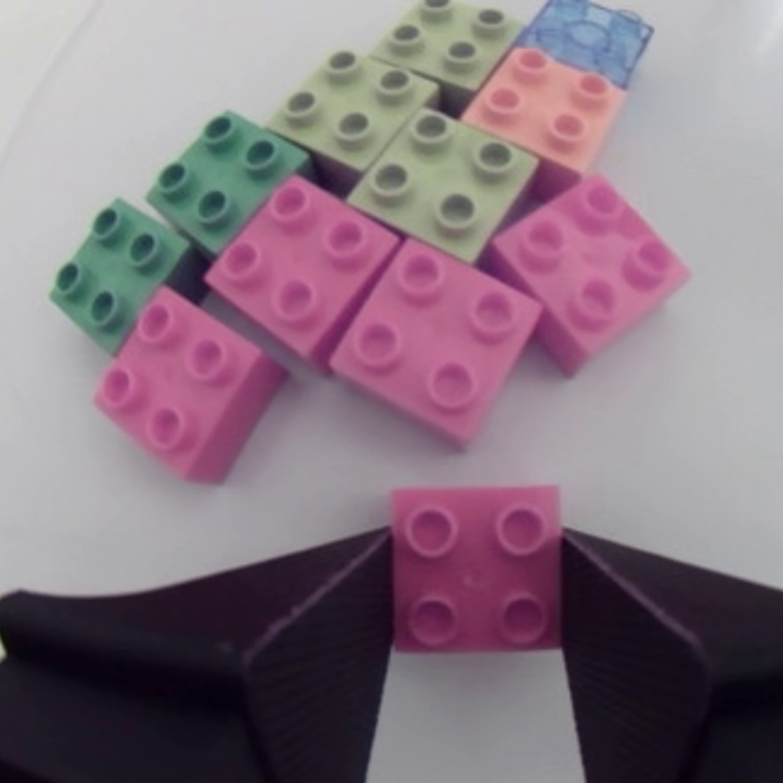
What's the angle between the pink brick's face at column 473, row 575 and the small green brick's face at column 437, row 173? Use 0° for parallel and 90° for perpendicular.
2°
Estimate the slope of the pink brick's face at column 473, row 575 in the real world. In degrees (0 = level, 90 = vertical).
2°
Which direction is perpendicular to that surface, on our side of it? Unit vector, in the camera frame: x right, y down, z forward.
(-0.14, -0.21, -0.97)
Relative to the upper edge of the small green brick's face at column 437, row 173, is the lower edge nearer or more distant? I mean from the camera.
nearer
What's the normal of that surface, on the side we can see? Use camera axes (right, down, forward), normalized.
(-0.11, -0.19, -0.98)
